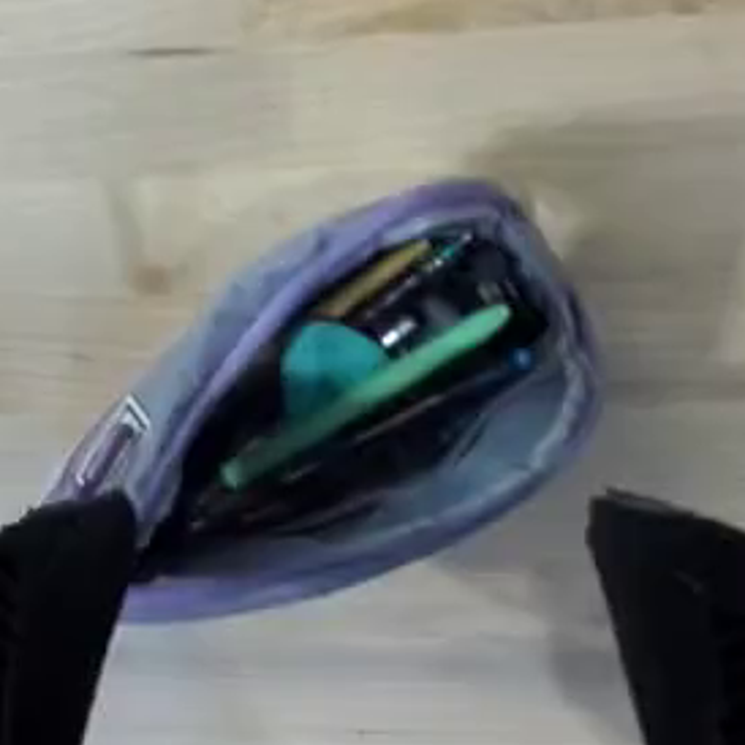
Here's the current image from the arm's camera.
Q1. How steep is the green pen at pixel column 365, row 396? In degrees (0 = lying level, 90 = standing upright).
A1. 5 deg

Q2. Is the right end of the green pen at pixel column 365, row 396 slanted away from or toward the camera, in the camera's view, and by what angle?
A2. 5 deg toward

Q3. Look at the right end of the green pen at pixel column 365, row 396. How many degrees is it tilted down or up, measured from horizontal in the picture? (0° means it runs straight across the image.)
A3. 31 deg up

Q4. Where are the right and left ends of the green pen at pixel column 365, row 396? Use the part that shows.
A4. column 510, row 310 and column 222, row 482

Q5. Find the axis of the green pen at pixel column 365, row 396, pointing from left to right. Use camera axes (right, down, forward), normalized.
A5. (0.86, -0.51, -0.07)

